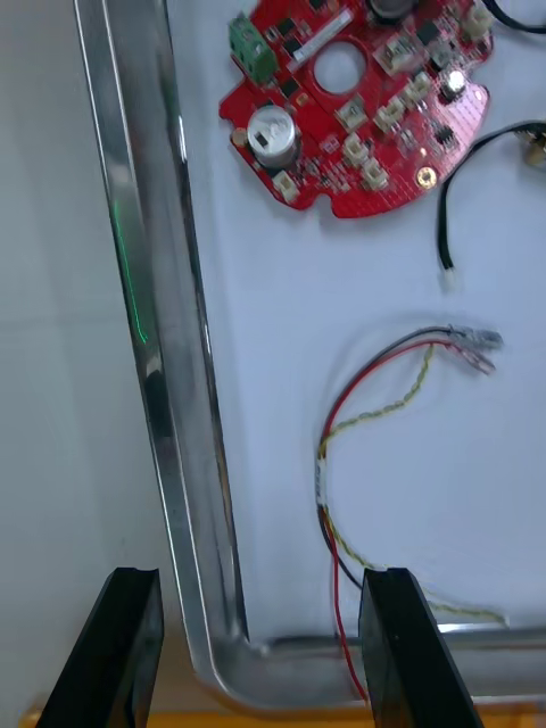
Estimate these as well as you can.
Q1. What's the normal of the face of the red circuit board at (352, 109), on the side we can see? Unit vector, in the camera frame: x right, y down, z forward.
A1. x=-0.15, y=0.11, z=-0.98

